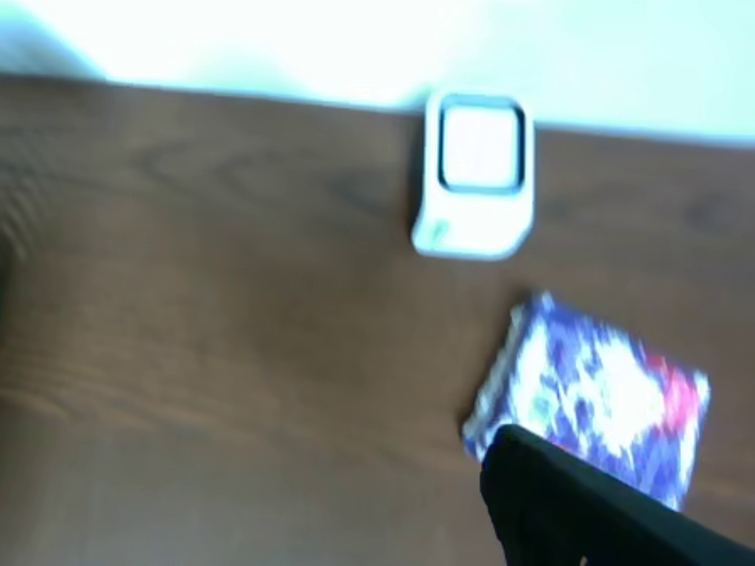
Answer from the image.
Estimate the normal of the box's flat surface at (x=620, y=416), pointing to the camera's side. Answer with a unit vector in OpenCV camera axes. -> [0.21, -0.40, -0.89]
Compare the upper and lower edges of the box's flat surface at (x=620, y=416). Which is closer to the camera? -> lower
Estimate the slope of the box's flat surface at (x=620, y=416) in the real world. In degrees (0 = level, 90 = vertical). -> 1 degree
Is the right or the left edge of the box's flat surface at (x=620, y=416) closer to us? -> left
